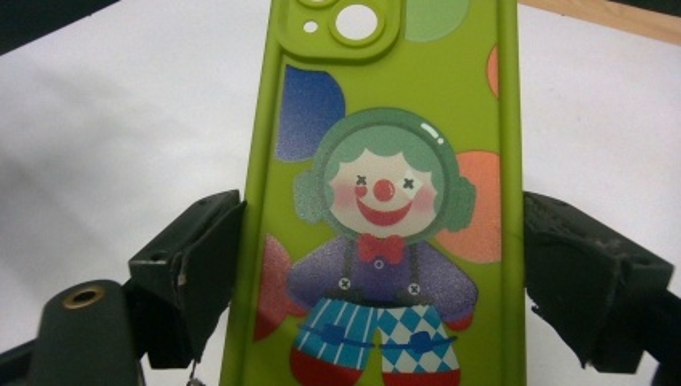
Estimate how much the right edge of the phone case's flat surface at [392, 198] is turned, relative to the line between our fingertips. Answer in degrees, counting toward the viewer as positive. 6
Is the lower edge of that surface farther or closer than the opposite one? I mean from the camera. closer
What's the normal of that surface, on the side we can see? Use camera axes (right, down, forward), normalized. (-0.10, -0.19, -0.98)
